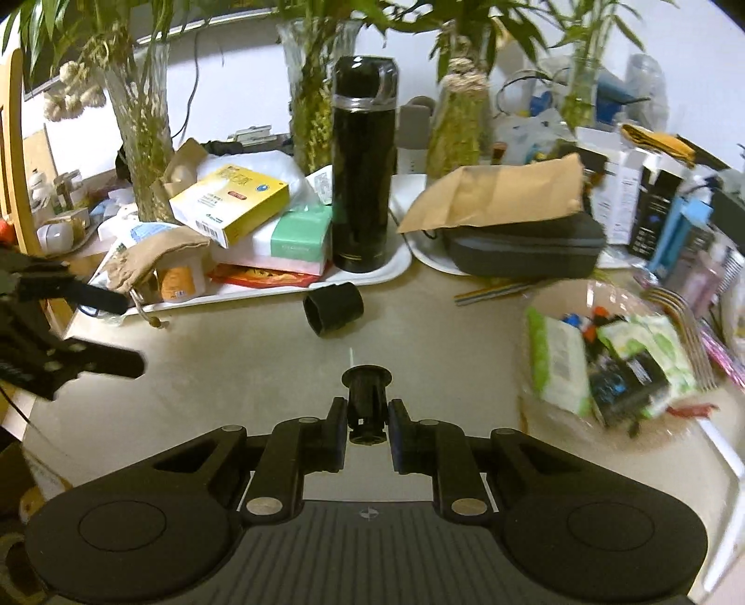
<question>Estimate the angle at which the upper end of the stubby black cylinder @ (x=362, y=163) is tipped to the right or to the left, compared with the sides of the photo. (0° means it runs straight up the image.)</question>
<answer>3 deg to the right</answer>
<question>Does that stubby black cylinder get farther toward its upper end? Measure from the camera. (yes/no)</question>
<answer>No</answer>
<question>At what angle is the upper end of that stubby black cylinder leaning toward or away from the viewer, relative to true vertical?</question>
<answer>0 deg</answer>
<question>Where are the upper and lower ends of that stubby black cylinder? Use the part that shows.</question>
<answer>(x=368, y=56) and (x=357, y=272)</answer>
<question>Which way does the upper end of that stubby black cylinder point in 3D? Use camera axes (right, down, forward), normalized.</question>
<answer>x=0.06, y=-0.75, z=-0.66</answer>
